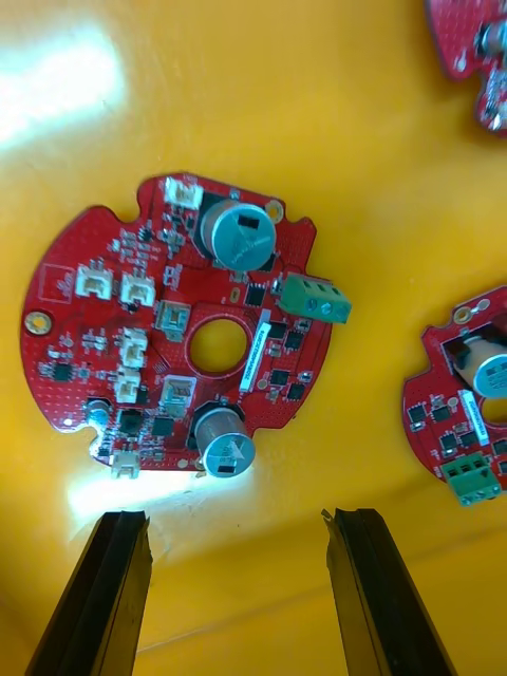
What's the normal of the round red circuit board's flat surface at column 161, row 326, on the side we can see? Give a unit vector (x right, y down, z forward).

(0.32, 0.38, -0.87)

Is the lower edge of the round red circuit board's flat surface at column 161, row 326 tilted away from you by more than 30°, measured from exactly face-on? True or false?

False.

